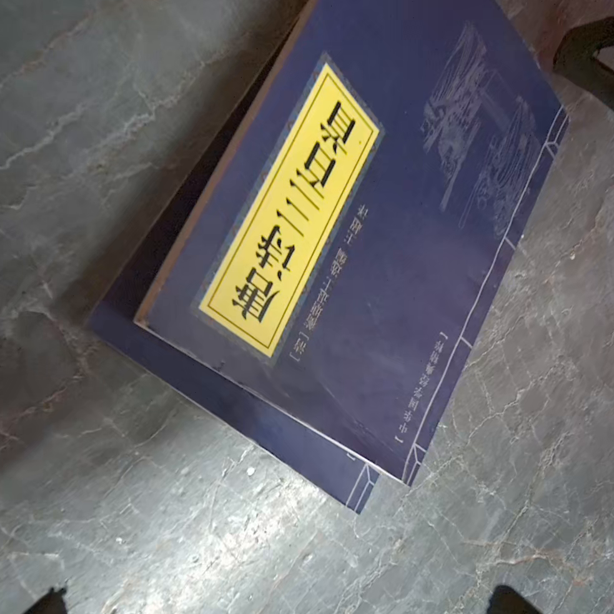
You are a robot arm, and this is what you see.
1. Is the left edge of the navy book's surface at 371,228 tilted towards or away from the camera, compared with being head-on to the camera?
Towards the camera.
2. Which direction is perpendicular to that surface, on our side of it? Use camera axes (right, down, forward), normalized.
[0.54, -0.02, -0.84]
